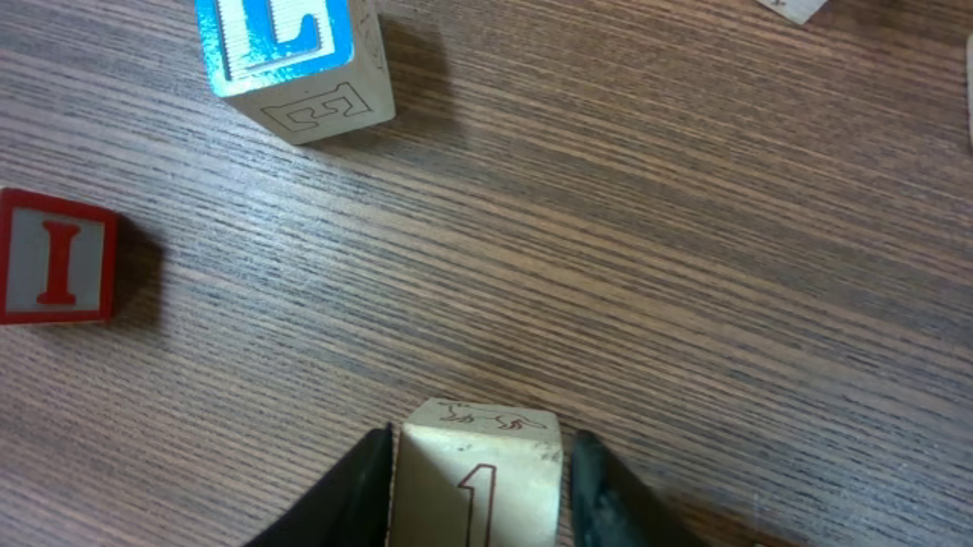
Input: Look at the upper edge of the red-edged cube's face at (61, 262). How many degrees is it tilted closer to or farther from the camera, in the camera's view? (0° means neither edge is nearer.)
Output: Farther by 3°
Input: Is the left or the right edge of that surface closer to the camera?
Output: Left
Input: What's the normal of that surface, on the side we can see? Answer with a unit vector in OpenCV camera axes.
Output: (0.98, -0.04, -0.17)
